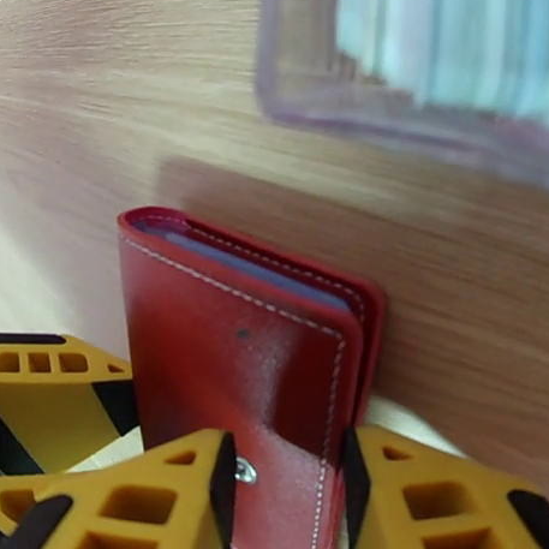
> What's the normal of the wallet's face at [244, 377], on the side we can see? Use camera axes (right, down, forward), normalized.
[-0.65, 0.30, -0.70]
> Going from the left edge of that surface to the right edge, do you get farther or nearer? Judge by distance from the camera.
nearer
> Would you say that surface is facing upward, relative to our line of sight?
nope
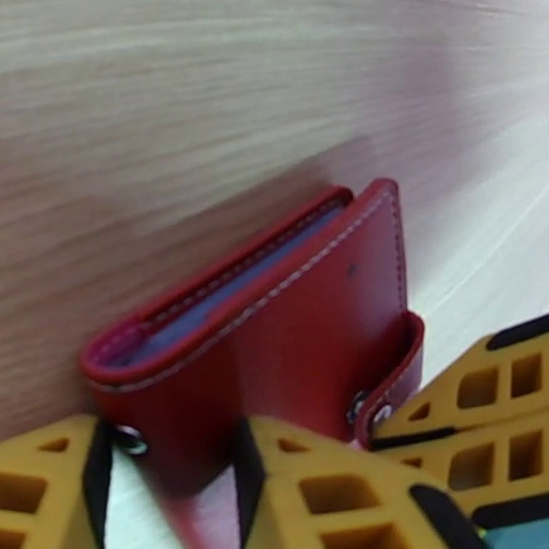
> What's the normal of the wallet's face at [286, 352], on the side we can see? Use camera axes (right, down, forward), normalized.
[0.70, 0.25, -0.67]
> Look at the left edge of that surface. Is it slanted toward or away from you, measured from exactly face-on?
toward me
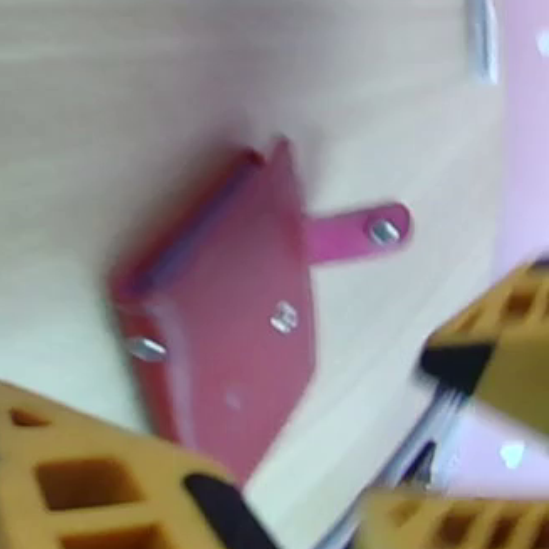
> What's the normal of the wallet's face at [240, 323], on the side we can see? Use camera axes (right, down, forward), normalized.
[0.87, 0.15, -0.48]
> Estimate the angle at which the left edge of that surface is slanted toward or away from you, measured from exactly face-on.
toward me by 59 deg
